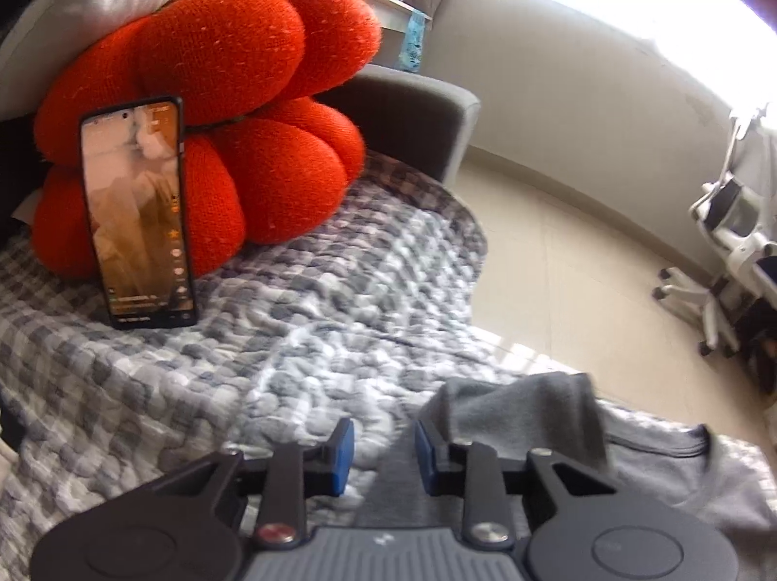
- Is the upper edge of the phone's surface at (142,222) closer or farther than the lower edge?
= closer
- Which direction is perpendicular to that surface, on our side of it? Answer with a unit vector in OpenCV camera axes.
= x=0.27, y=0.49, z=-0.83
